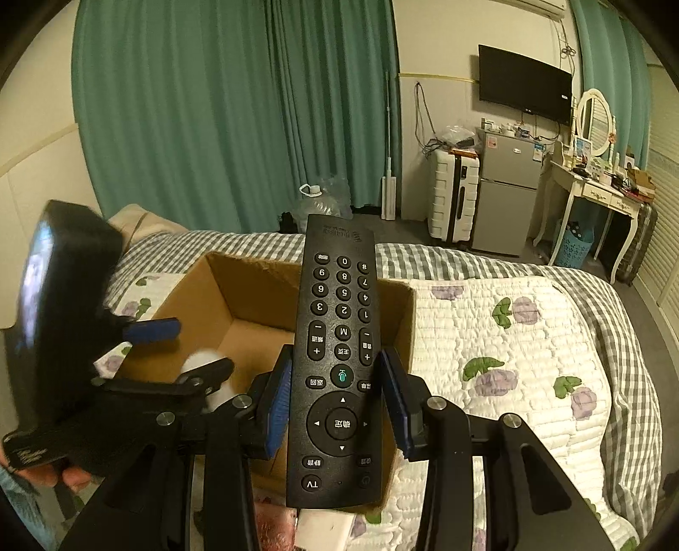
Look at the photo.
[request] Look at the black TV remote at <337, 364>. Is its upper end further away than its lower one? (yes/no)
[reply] yes
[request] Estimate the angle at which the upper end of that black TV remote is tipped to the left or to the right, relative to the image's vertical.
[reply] right by 2°
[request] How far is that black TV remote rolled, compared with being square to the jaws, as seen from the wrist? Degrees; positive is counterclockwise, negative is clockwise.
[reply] -2
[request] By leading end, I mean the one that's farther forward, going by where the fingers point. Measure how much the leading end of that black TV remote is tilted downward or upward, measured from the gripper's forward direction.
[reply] up by 46°
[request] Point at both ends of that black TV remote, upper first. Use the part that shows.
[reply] <342, 215> and <332, 510>
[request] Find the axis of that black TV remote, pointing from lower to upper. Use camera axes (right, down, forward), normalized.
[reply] [0.03, -0.85, 0.52]
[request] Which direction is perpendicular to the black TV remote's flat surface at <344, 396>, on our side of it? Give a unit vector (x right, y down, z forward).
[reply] [0.29, -0.50, -0.82]
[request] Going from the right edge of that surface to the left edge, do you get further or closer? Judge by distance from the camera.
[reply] closer
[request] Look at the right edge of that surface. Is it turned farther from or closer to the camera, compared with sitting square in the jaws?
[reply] farther
